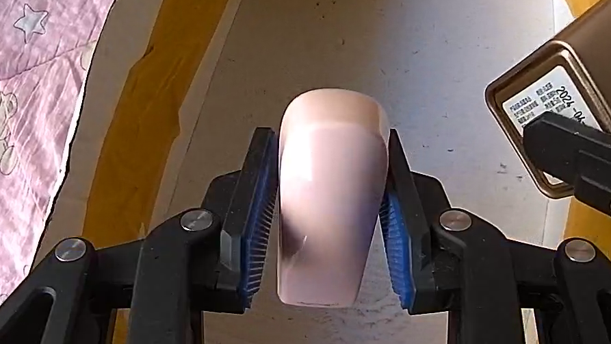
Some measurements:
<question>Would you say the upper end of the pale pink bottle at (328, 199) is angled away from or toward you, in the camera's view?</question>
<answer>Toward</answer>
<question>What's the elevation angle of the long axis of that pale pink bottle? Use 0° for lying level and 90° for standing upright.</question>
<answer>33°</answer>
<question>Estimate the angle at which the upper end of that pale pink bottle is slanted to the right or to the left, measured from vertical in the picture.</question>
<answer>6° right</answer>
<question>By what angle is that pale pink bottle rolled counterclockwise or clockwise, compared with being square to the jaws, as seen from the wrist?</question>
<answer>4° CW</answer>
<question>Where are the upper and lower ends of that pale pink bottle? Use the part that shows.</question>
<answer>(339, 88) and (317, 309)</answer>
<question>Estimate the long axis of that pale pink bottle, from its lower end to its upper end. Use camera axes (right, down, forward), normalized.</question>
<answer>[0.06, -0.89, -0.46]</answer>
